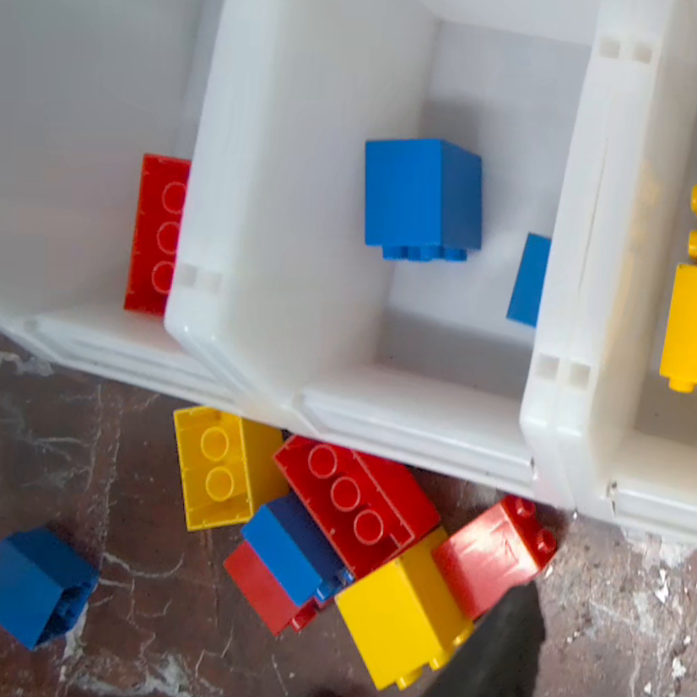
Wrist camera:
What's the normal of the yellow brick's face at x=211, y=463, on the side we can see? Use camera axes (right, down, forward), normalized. x=-0.56, y=0.06, z=-0.83
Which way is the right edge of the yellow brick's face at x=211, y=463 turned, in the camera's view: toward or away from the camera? Toward
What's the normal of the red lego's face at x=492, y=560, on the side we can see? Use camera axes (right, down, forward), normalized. x=-0.61, y=0.08, z=-0.79
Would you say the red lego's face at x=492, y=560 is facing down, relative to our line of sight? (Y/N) Y
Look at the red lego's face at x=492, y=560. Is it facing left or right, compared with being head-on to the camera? Left
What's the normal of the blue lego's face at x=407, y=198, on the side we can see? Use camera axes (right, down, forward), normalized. x=-0.60, y=0.08, z=-0.79
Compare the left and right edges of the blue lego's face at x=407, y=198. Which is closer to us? Right
